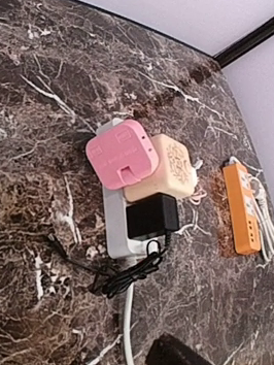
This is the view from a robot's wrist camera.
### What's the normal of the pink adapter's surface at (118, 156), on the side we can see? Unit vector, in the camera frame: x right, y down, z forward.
x=-0.41, y=0.37, z=-0.83

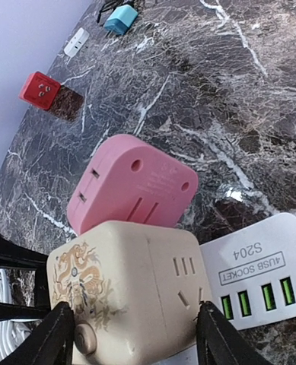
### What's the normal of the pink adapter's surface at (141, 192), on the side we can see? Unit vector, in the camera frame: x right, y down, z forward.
x=0.54, y=0.41, z=-0.73

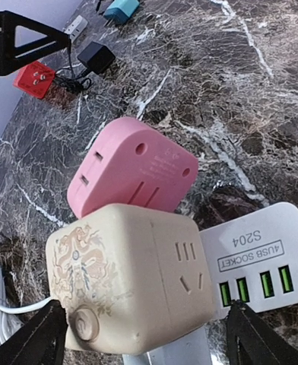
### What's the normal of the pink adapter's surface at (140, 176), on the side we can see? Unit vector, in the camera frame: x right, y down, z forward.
x=0.59, y=0.52, z=-0.62

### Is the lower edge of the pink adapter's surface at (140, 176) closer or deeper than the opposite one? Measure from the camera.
deeper

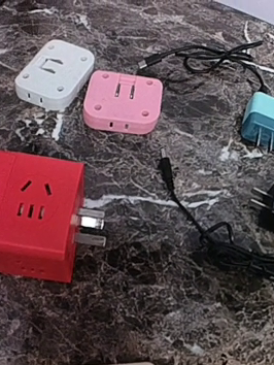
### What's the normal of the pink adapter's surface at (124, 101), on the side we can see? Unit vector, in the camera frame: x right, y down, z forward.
x=0.13, y=-0.46, z=-0.88

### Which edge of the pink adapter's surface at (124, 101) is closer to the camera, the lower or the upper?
lower

